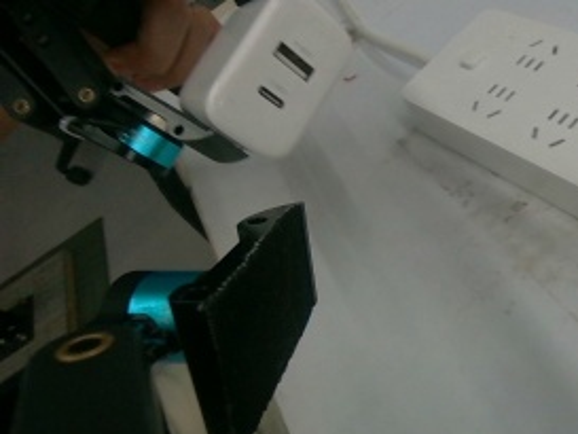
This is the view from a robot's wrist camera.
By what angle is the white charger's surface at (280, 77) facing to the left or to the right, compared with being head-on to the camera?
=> To the right by 8 deg
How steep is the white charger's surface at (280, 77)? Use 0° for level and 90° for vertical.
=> 62 deg
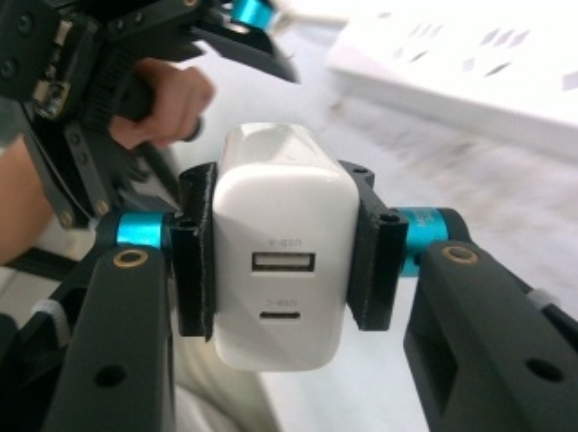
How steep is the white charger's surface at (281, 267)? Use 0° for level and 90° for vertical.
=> 63 deg
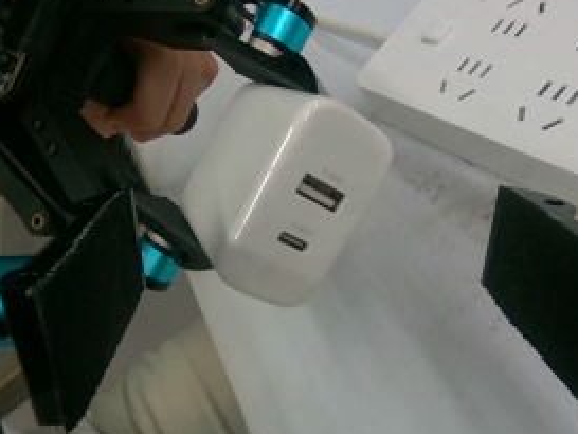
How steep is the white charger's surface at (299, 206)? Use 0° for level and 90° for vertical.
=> 61 deg
